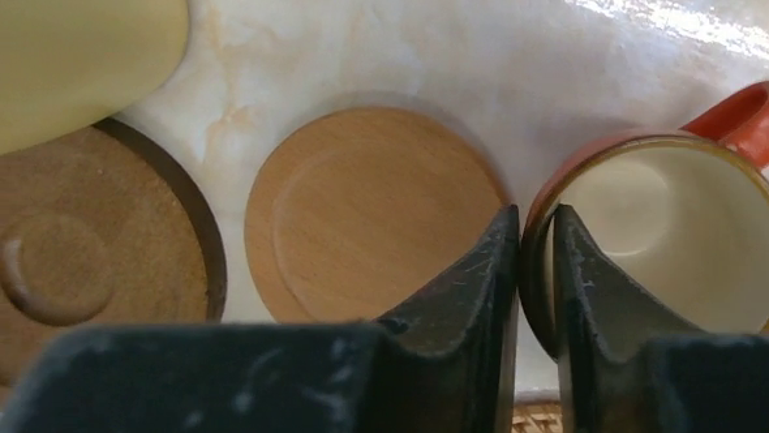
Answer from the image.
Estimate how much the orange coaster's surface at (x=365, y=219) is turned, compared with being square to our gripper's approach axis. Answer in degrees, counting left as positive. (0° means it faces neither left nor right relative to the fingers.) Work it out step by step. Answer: Normal (right, down, forward): (-0.31, 0.29, -0.90)
Fingers: (0.17, -0.84, 0.52)
Result: 3
